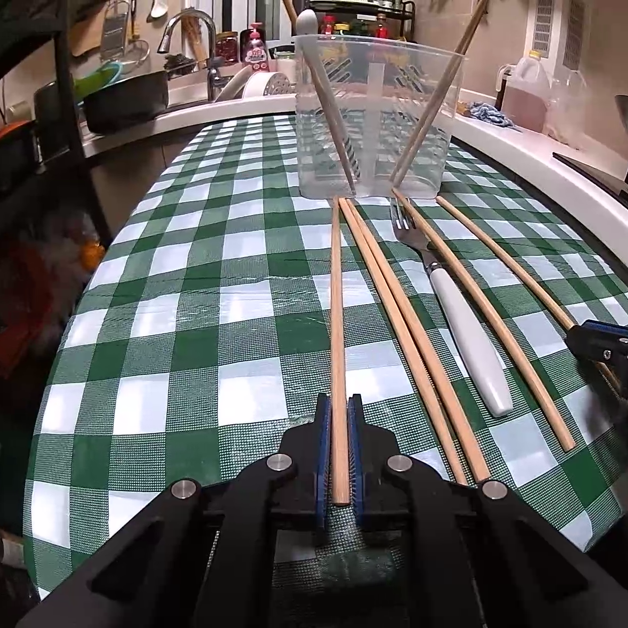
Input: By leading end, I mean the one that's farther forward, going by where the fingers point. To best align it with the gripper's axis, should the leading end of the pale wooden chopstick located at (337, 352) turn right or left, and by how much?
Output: Turn it right by 1 degree
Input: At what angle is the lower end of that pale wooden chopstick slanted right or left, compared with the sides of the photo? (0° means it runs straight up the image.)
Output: Right by 1 degree
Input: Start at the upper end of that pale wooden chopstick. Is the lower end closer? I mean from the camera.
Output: Yes
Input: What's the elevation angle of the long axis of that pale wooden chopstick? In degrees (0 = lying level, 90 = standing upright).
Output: 2 degrees
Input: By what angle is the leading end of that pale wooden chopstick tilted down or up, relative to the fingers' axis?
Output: Up by 31 degrees
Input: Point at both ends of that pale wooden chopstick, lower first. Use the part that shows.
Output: (341, 505) and (334, 197)
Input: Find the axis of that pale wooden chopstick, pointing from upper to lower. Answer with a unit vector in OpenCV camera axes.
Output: x=-0.04, y=0.69, z=-0.72
